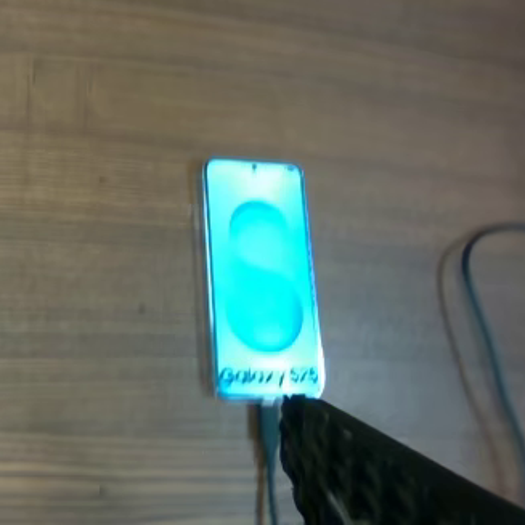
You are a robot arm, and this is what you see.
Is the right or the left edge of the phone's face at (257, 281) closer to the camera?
the left edge
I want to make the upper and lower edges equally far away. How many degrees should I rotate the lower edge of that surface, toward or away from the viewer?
turn it away from the viewer by 8 degrees
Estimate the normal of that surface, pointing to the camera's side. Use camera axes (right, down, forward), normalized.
x=0.51, y=-0.15, z=-0.85
